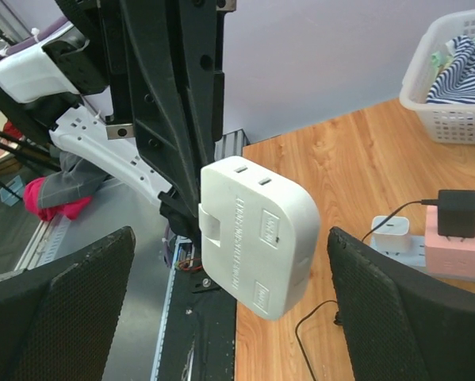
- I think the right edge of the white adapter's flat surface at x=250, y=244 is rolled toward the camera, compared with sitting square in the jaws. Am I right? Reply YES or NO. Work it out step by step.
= Normal (right, down, forward): (-0.74, 0.29, -0.61)
Line between the fingertips: (1.00, 0.00, -0.02)
Result: YES
